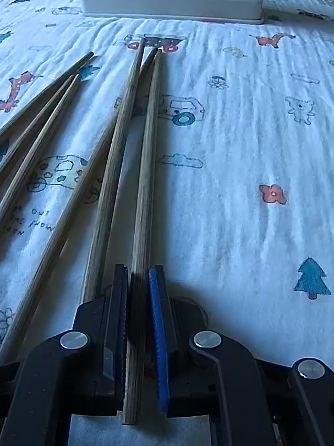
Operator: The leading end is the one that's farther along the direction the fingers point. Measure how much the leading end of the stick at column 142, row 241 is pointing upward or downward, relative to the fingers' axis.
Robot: 36 degrees upward.
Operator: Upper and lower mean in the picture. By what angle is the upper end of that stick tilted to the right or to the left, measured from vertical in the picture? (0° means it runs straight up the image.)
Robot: 4 degrees to the right.
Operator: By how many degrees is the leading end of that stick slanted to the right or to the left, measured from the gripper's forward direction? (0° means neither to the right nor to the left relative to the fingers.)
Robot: 5 degrees to the right.
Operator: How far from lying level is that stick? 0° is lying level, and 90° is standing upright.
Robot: 1 degree.
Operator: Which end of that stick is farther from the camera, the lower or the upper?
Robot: The upper end.
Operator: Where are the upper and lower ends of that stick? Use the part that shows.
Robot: column 154, row 57 and column 128, row 424
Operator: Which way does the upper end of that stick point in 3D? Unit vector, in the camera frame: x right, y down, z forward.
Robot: [0.02, -0.83, 0.56]
